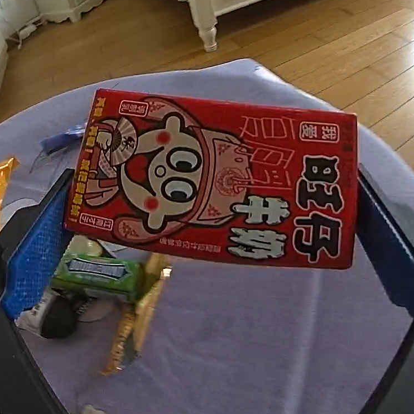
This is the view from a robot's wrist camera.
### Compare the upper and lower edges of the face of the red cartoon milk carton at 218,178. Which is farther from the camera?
Upper

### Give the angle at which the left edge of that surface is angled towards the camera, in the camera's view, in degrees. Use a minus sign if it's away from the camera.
-3

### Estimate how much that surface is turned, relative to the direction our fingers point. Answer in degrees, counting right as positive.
-5

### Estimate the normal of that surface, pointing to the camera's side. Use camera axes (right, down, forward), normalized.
x=-0.09, y=-0.09, z=-0.99

